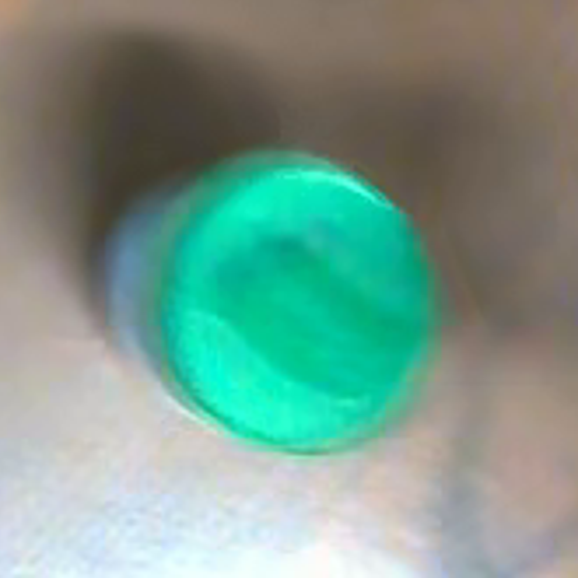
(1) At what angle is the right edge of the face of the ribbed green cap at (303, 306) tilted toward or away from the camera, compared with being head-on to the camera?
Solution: away by 18°
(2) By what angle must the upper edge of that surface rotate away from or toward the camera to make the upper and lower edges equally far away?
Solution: turn it away from the camera by 2°
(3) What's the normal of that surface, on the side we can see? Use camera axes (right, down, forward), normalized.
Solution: (0.30, 0.02, -0.95)
